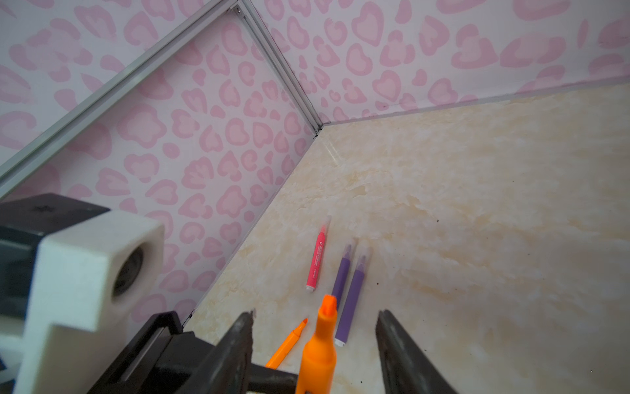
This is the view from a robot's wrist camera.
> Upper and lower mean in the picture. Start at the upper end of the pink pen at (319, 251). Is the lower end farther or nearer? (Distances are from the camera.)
nearer
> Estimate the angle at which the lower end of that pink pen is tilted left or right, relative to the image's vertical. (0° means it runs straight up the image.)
left by 14°
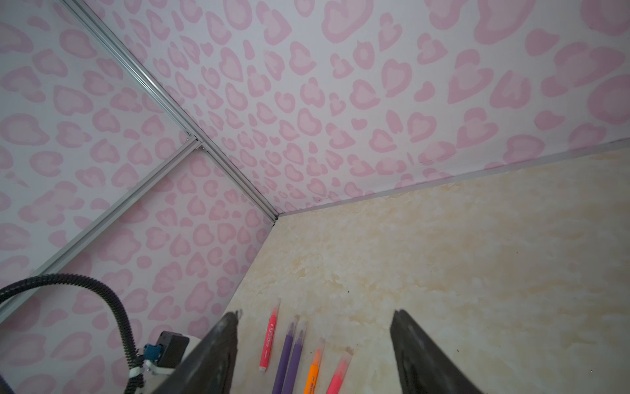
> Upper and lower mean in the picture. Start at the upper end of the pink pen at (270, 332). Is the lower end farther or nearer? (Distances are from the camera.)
nearer
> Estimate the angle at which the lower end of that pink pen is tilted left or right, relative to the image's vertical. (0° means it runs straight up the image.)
left by 12°
